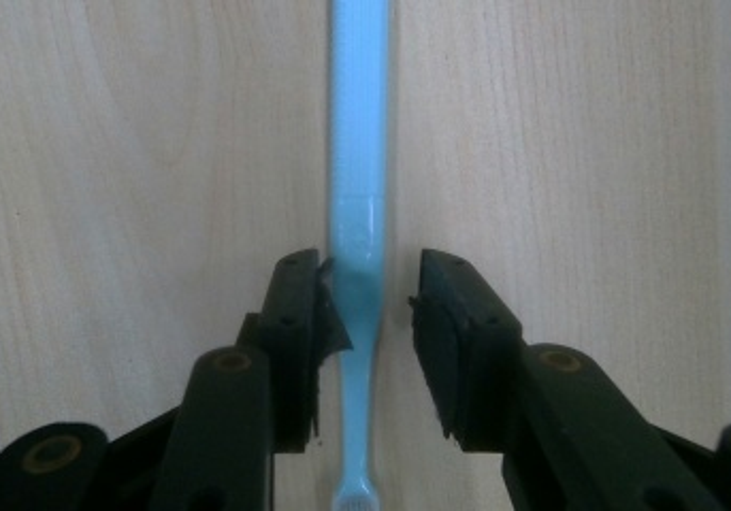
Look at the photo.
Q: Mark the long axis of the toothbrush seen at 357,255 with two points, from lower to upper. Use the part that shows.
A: 356,510 and 358,0
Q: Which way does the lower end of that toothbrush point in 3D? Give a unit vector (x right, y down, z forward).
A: (-0.01, 0.98, 0.19)
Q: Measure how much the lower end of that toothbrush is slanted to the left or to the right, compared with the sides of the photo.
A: 0 degrees
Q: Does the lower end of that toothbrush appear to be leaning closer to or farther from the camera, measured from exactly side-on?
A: farther
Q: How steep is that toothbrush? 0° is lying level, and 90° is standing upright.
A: 1 degree
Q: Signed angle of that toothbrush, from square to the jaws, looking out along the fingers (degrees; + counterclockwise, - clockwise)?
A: 1
